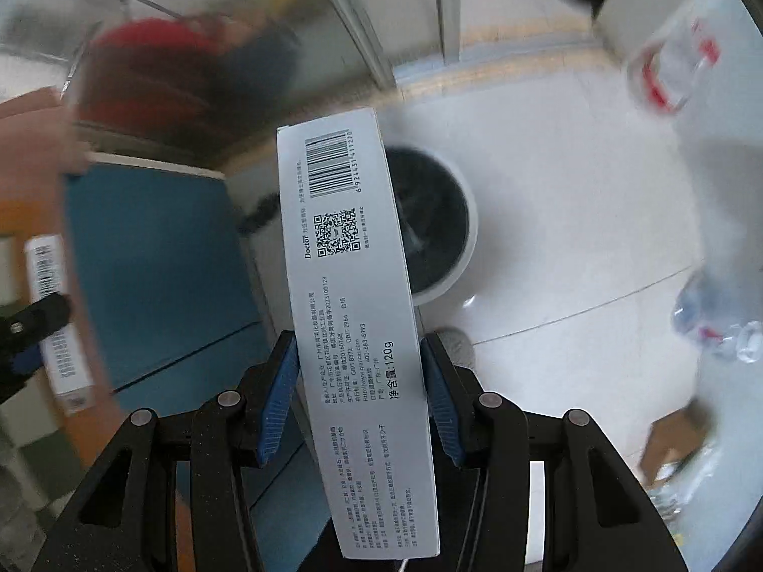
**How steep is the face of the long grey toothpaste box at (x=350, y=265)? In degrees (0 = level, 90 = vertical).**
24 degrees

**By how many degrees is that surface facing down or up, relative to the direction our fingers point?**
up by 30 degrees

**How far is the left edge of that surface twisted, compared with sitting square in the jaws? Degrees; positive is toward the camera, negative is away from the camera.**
-3

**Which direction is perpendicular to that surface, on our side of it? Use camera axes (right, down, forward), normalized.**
[0.03, -0.18, -0.98]

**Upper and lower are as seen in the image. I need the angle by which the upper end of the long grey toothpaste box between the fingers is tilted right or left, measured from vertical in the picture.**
left by 9 degrees

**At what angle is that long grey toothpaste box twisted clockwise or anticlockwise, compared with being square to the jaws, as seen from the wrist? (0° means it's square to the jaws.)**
anticlockwise by 10 degrees

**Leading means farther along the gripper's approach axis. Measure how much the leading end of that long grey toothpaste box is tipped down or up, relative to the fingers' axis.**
up by 62 degrees

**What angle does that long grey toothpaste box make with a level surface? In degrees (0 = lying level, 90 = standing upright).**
16 degrees

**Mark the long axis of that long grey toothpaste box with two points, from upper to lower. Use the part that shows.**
(x=322, y=113) and (x=391, y=564)

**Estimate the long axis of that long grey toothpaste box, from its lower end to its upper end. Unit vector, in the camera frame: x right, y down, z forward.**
[-0.16, -0.98, 0.14]

